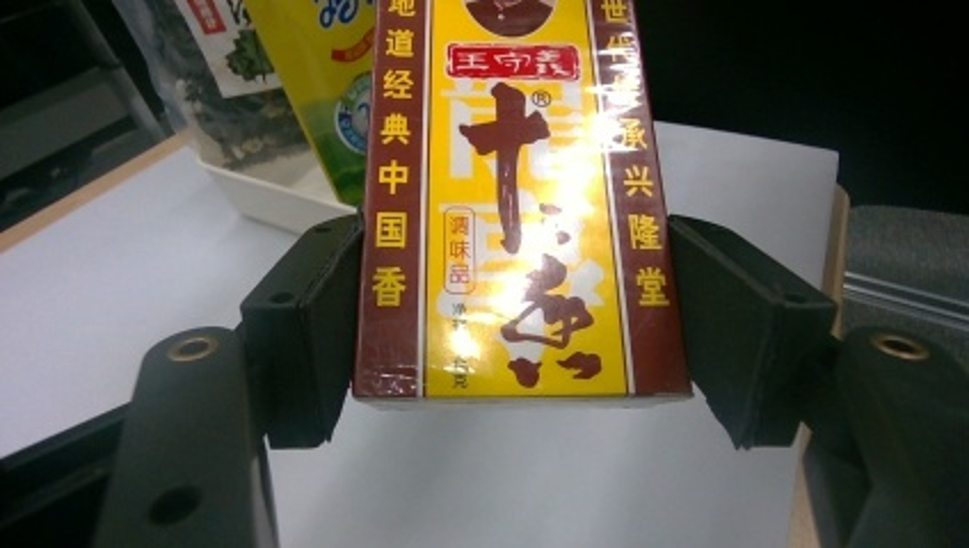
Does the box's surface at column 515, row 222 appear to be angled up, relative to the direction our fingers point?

Yes.

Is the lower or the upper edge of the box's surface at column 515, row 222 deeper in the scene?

Upper.

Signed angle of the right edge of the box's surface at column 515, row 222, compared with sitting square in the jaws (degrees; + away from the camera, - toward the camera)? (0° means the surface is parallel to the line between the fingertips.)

3

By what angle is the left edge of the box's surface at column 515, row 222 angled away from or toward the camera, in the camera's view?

Toward by 7°.

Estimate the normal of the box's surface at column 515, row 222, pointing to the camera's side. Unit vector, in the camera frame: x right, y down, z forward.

(0.05, -0.33, -0.94)

